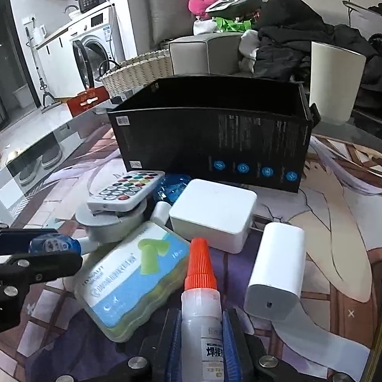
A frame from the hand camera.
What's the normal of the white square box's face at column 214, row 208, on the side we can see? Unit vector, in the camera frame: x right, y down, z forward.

x=-0.13, y=-0.75, z=-0.65

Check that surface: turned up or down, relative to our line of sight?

Up.

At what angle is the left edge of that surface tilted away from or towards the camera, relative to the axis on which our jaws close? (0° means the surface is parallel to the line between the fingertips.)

Away by 6 degrees.

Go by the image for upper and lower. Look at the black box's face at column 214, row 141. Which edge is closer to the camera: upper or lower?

Upper.

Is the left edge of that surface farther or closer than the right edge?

Farther.

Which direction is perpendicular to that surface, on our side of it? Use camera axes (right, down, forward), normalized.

x=-0.30, y=0.64, z=-0.71

